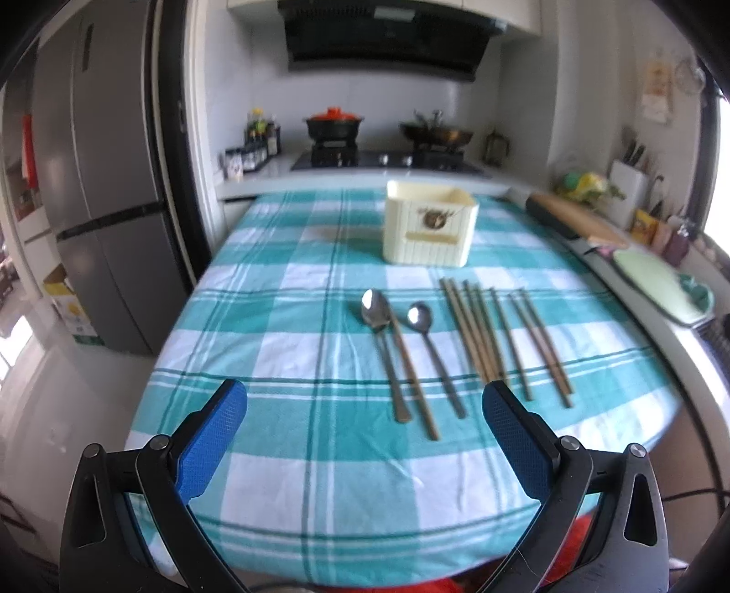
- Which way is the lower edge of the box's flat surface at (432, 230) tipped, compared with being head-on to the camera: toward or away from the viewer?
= Away from the viewer.
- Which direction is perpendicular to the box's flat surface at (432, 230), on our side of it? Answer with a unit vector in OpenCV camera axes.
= x=-0.05, y=0.62, z=-0.78
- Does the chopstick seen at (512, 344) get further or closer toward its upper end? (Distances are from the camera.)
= Further.
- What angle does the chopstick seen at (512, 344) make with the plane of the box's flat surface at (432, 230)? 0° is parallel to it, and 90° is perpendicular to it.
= 87°.
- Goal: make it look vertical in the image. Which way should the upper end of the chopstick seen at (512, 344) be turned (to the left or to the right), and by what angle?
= Turn it 19° to the right.
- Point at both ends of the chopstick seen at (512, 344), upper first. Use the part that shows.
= (490, 287) and (529, 401)
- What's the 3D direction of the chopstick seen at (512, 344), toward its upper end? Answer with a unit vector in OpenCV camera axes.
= x=0.10, y=-0.60, z=0.79
